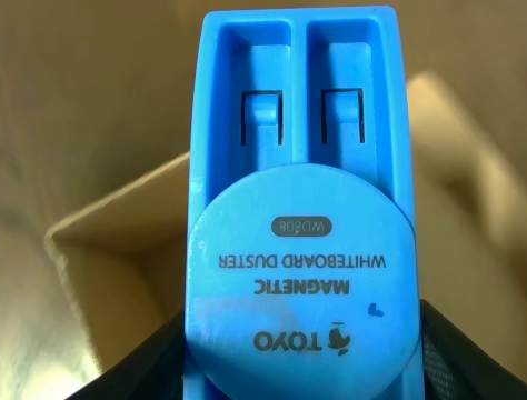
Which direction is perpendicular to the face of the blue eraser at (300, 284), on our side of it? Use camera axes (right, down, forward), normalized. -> [-0.14, -0.18, -0.97]
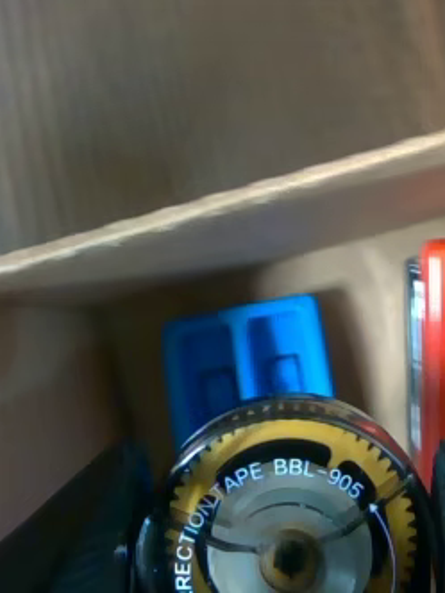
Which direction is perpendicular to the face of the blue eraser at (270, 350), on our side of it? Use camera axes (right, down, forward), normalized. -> [-0.23, -0.02, -0.97]
